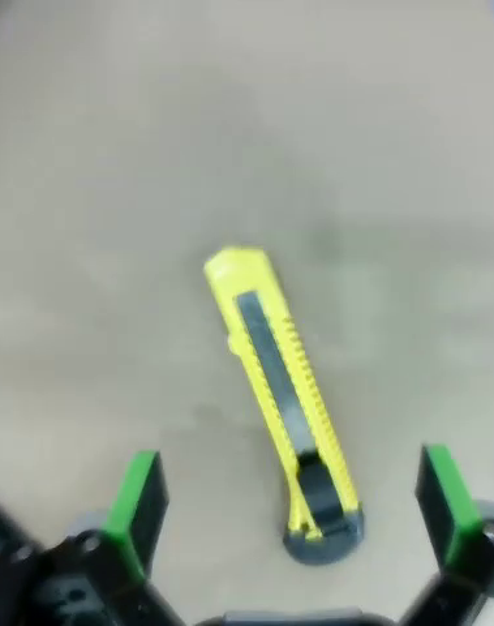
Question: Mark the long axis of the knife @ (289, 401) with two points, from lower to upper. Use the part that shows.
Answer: (347, 556) and (233, 245)

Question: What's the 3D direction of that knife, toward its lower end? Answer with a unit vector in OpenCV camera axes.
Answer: x=0.34, y=0.93, z=0.14

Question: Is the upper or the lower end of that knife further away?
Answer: lower

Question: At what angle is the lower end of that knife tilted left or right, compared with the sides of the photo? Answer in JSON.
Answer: {"direction": "right", "degrees": 20}

